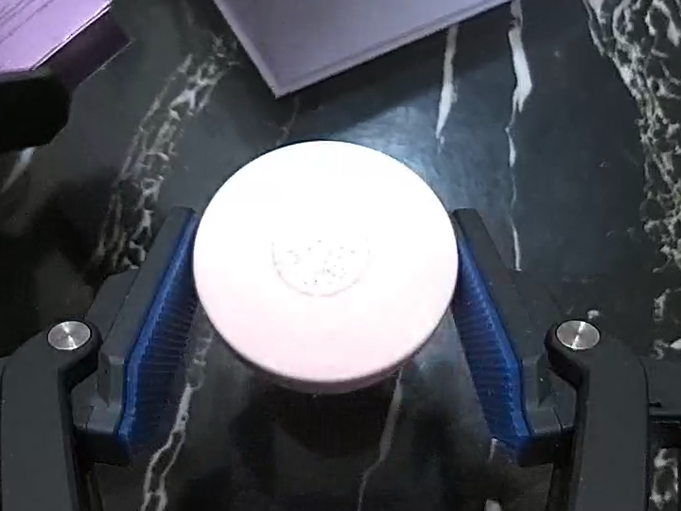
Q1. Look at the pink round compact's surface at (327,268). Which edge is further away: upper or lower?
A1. upper

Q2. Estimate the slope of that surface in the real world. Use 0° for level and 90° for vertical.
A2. 6°

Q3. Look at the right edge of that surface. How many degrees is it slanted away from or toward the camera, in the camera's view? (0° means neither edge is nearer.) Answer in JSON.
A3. {"direction": "toward", "degrees": 1}

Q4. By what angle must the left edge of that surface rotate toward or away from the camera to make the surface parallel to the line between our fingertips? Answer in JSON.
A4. {"turn": "toward", "degrees": 2}

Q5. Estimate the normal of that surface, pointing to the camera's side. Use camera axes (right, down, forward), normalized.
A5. [0.00, -0.36, -0.93]

